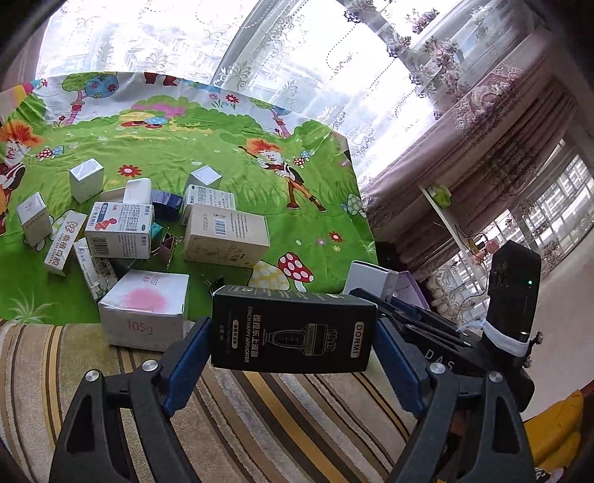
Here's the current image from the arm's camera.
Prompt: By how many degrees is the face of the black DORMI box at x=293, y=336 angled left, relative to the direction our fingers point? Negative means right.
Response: -4

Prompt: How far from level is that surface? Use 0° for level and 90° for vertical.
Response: 43°

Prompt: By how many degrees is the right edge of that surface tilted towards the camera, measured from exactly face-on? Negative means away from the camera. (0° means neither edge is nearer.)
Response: -5

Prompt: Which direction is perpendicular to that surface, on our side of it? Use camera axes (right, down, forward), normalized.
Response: x=0.09, y=-0.11, z=-0.99

